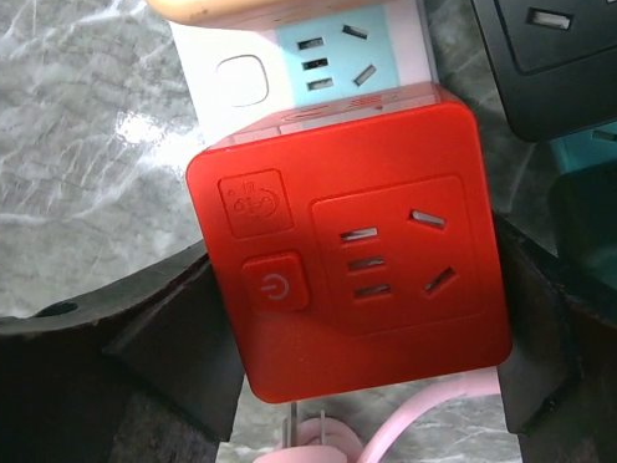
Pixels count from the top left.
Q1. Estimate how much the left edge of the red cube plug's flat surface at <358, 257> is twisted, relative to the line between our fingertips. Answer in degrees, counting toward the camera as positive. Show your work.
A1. Normal (right, down, forward): x=-0.16, y=0.36, z=-0.92
Line between the fingertips: x=0.98, y=0.01, z=-0.17
Result: 0

